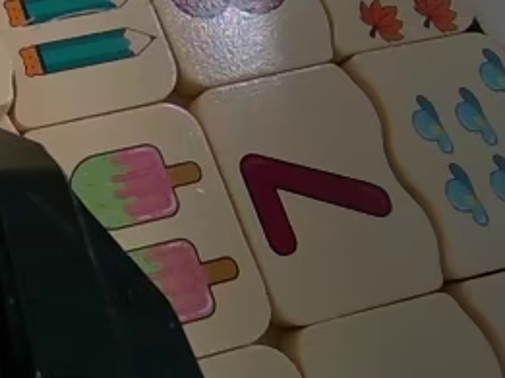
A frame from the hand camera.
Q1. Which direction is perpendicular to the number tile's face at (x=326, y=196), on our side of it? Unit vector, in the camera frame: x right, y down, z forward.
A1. [0.48, -0.25, -0.84]

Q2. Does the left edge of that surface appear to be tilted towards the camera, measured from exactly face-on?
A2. Yes

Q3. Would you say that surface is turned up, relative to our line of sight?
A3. Yes

